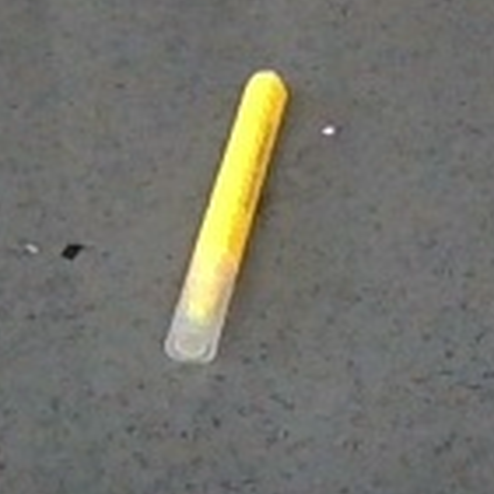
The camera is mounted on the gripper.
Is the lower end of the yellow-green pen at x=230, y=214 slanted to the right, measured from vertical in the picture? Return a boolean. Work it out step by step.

Ends: lower x=185, y=362; upper x=273, y=72
Result: False

